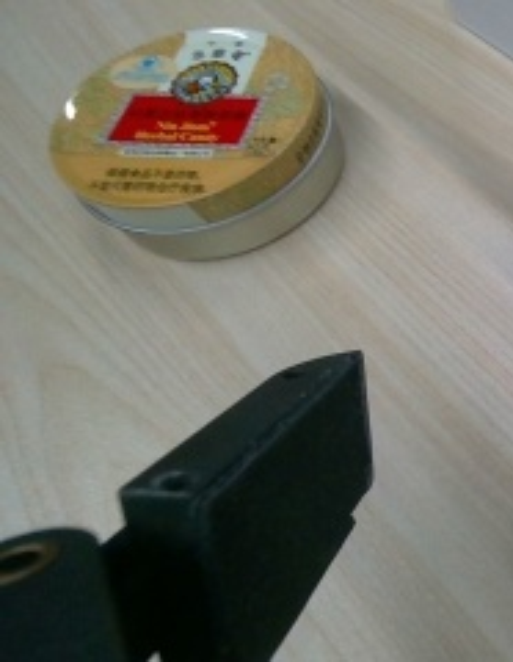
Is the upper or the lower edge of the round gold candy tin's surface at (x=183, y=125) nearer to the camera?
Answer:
The lower edge
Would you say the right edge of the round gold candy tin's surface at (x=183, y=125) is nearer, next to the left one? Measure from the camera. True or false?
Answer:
True
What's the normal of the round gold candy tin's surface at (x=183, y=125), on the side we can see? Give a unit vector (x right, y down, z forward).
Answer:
(-0.43, -0.48, -0.77)
